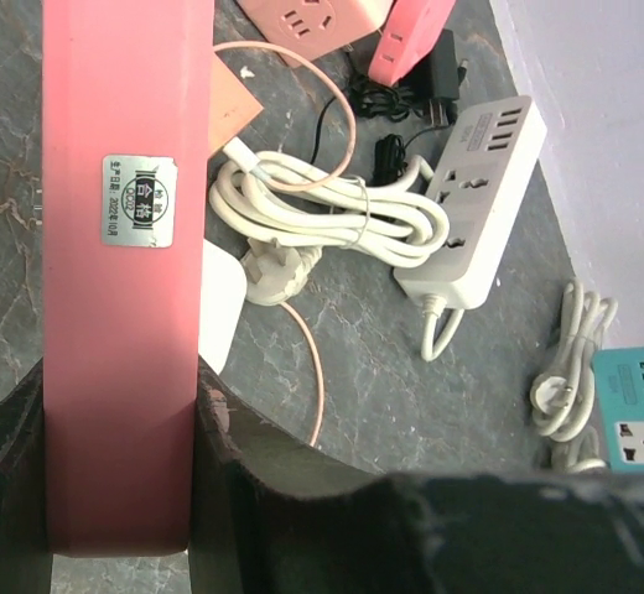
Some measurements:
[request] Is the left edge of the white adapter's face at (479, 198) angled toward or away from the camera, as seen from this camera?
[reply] away
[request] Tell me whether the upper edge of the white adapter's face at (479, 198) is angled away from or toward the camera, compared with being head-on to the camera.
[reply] away
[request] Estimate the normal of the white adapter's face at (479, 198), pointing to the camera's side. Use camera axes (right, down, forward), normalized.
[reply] (-0.47, -0.54, -0.69)
